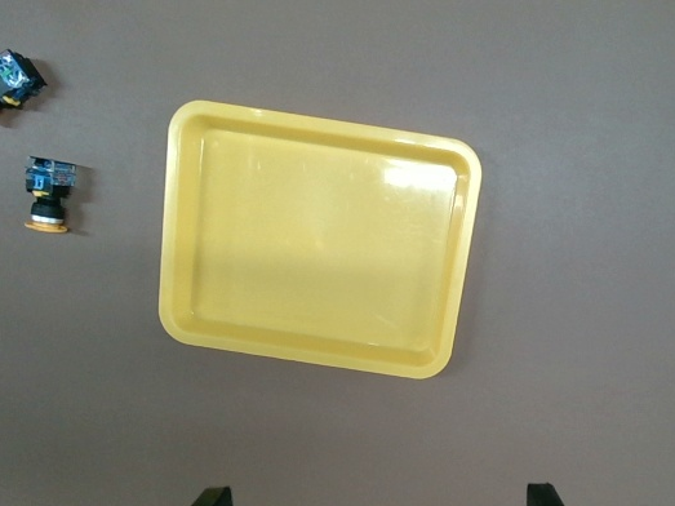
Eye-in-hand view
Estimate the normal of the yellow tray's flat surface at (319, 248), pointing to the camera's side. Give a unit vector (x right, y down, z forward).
(-0.17, 0.08, -0.98)
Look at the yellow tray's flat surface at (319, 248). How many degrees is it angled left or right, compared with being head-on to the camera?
12° left
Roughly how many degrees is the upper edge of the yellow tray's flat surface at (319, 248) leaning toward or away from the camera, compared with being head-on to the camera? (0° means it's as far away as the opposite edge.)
4° toward
